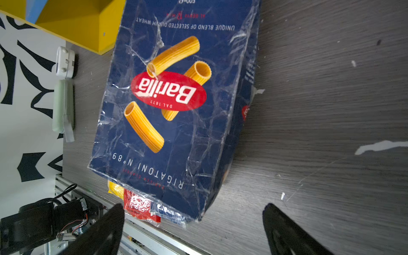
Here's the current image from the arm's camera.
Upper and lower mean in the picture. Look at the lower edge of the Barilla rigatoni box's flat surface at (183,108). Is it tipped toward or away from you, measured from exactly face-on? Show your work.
Normal (right, down, forward): [-0.26, -0.09, -0.96]
Result: Toward.
